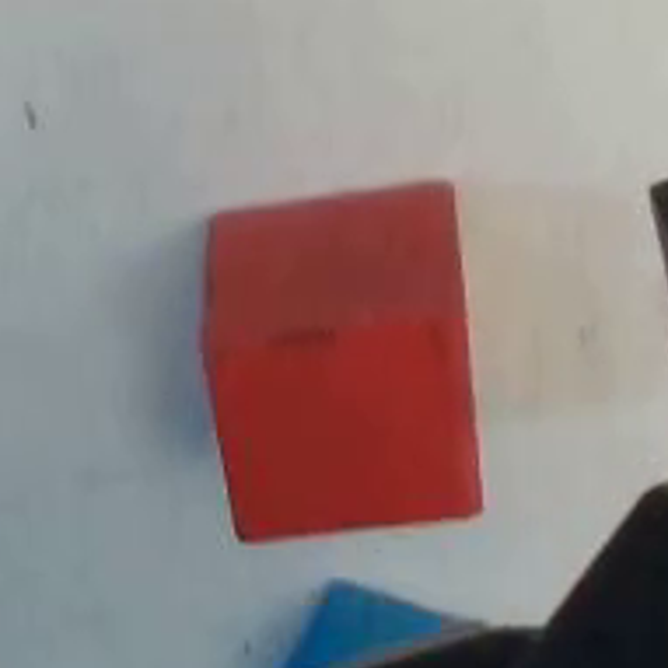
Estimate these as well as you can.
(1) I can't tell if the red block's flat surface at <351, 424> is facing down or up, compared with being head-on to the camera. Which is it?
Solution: Down.
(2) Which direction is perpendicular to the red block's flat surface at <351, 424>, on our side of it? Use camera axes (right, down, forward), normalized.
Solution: (0.00, 0.56, -0.83)
